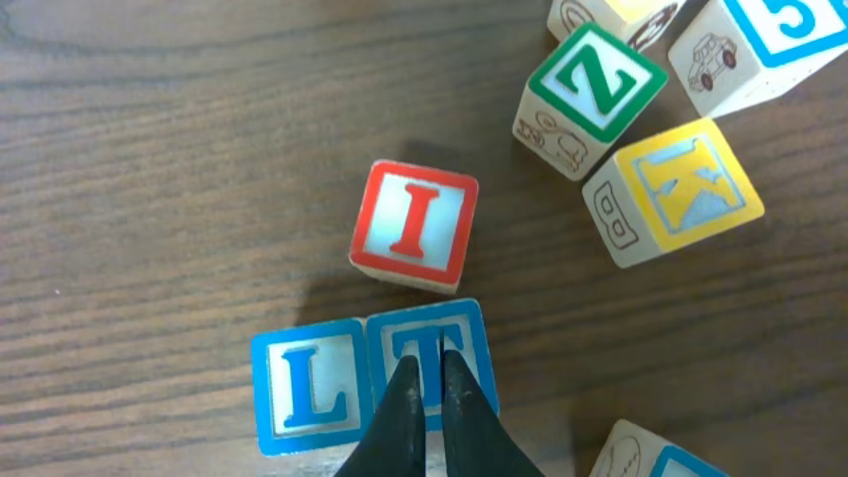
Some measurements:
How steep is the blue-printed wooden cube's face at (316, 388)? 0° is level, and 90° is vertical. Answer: 1 degree
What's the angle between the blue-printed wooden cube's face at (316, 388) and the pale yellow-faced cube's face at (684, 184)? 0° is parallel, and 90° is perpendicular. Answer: 3 degrees
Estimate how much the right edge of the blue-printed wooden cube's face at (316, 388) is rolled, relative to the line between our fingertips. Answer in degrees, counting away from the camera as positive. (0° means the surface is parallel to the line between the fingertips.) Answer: -2
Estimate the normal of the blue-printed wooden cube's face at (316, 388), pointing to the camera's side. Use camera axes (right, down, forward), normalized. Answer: [-0.03, -0.20, -0.98]
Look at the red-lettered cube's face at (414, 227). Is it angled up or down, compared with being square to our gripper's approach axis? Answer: up
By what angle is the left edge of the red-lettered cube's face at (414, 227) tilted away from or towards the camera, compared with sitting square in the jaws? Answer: 2 degrees away from the camera
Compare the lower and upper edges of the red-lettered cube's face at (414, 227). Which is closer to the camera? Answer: the lower edge
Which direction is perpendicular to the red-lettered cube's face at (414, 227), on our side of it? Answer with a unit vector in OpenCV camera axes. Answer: [-0.04, -0.21, -0.98]
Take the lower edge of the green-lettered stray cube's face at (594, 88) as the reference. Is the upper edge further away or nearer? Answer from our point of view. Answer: further away
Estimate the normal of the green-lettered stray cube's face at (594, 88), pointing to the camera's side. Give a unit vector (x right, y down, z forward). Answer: [-0.07, -0.21, -0.98]
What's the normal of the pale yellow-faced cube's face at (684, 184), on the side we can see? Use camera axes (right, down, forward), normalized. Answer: [-0.07, -0.21, -0.98]
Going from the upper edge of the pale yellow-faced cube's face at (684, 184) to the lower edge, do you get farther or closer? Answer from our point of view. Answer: closer
